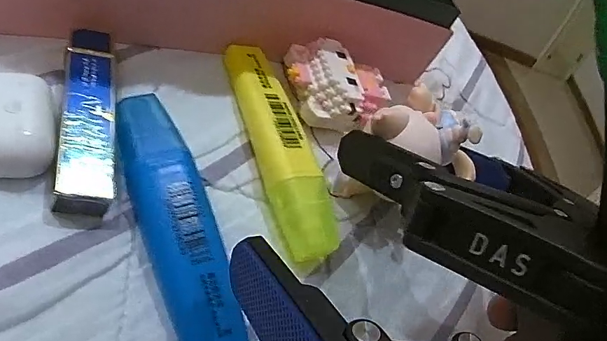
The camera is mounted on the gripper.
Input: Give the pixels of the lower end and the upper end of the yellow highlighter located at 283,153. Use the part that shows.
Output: 319,270 and 236,40
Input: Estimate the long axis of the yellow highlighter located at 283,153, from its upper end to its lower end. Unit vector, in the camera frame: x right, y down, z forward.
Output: (0.34, 0.87, -0.35)
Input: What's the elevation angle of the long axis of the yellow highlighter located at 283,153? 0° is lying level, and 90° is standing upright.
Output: 1°.
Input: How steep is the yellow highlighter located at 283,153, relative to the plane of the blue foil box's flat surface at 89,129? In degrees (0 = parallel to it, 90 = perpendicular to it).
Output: 2°.
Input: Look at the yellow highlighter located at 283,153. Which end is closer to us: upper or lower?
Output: Lower.
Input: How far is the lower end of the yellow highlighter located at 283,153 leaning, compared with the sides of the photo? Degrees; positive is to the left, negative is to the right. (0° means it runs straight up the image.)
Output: -20
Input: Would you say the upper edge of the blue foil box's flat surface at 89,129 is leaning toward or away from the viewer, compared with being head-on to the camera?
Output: Away.
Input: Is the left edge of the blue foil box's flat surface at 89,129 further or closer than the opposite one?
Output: Closer.
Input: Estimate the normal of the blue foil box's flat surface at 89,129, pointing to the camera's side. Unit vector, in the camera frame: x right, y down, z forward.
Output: (0.54, -0.47, -0.70)
